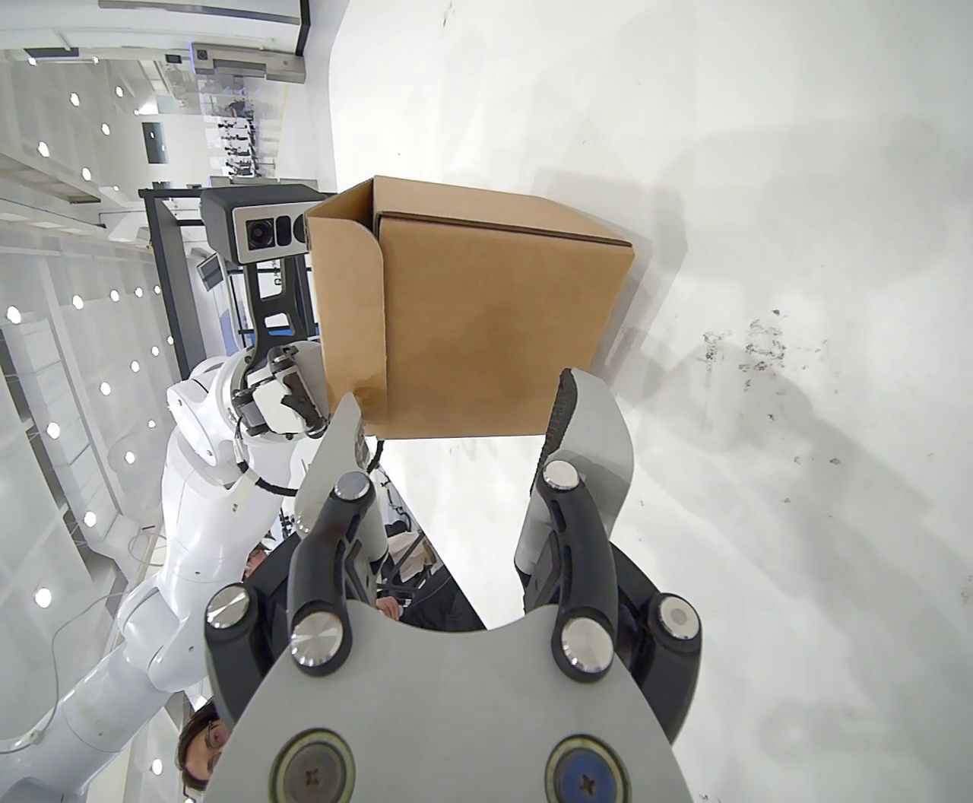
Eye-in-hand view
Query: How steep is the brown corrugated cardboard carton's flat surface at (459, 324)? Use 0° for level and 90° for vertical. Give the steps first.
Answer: Normal (right, down, forward): (0.25, 0.60, -0.76)
Up: (-0.86, 0.18, -0.48)
Result: 75 deg
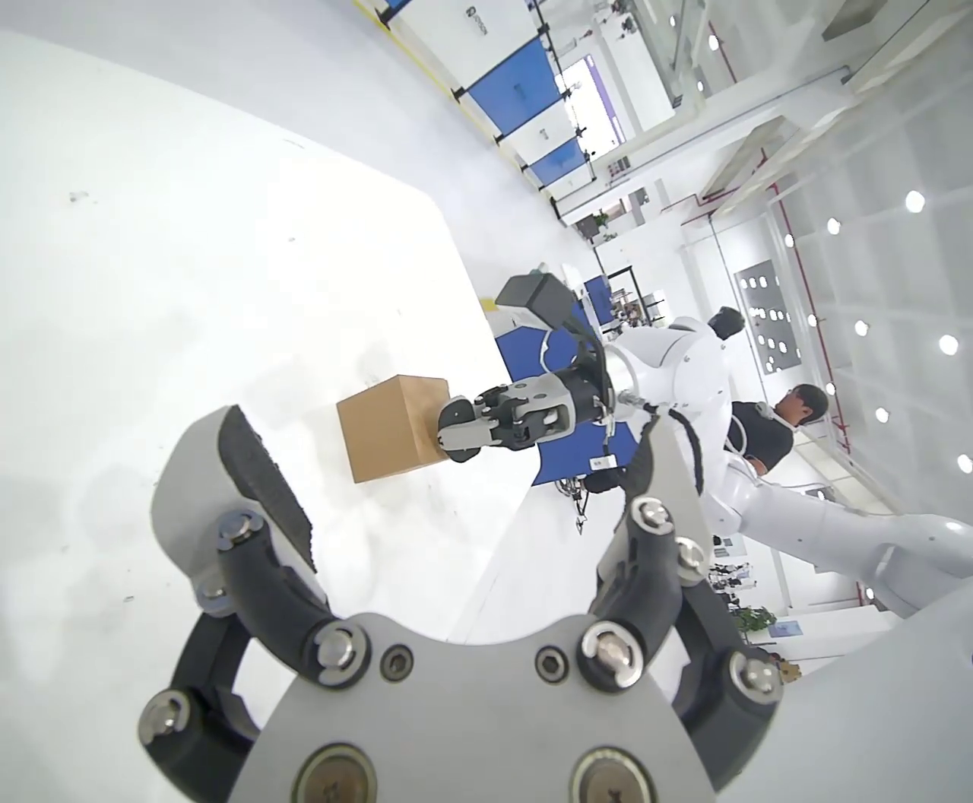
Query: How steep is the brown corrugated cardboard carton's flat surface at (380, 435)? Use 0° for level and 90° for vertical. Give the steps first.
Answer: Normal (right, down, forward): (-0.39, 0.01, -0.92)
Up: (0.85, -0.33, -0.41)
Result: 88 deg
